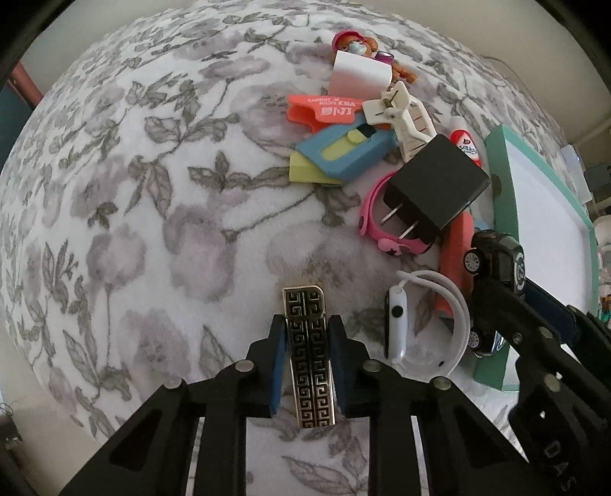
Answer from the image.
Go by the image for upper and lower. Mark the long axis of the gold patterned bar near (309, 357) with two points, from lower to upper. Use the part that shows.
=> (316, 427) and (302, 285)
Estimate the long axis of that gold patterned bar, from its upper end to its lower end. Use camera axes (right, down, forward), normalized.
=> x=0.09, y=0.99, z=-0.13
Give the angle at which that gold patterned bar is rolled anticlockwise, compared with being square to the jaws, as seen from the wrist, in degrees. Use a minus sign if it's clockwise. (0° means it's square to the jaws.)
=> 6
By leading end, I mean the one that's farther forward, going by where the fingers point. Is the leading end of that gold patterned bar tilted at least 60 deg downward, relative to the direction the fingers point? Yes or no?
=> no
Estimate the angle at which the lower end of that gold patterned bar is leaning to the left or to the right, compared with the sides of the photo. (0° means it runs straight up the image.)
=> 6 deg to the right
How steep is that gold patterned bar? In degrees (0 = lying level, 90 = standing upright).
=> 5 deg
